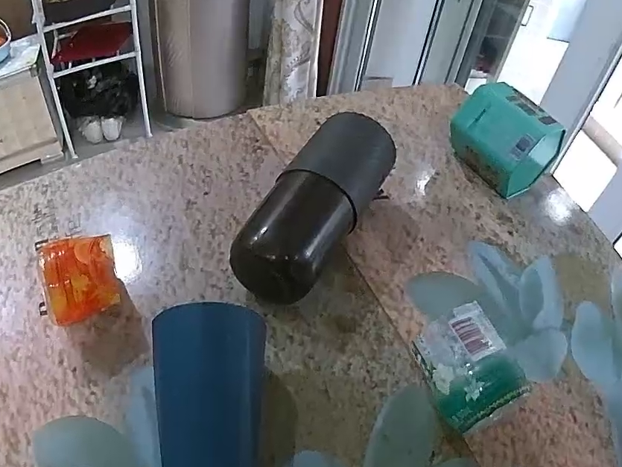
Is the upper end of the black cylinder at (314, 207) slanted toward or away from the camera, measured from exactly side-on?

Away

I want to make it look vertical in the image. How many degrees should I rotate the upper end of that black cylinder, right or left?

Turn it 36 degrees left

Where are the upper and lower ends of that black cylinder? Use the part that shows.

(378, 122) and (251, 294)

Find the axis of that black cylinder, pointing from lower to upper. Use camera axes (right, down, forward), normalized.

x=0.48, y=-0.69, z=0.53

